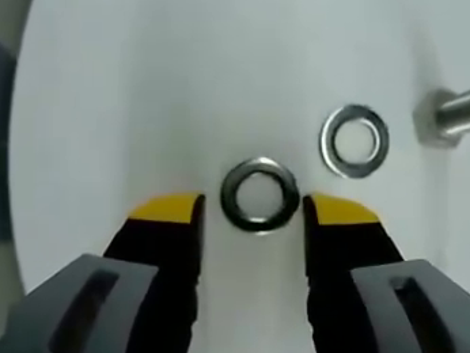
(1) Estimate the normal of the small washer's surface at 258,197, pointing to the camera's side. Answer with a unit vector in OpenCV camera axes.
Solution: [-0.05, 0.06, -1.00]
